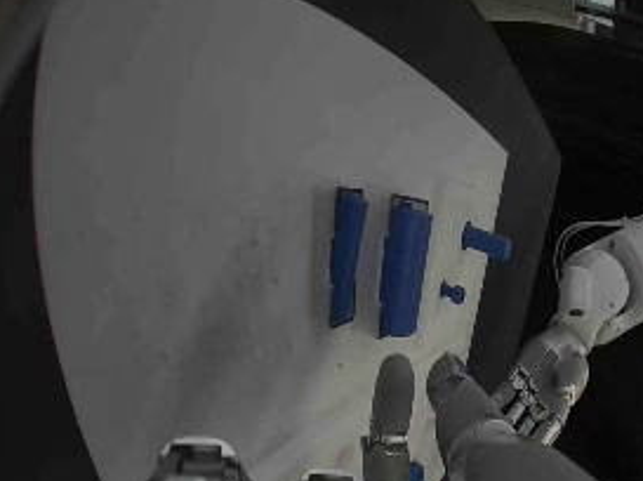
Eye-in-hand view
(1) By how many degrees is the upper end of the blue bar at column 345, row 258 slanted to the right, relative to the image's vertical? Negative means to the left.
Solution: 6
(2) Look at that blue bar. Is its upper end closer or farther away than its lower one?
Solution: Closer
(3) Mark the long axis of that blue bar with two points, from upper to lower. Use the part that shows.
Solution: column 353, row 188 and column 339, row 327
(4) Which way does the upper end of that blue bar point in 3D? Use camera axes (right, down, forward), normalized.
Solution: (0.08, -0.98, -0.20)
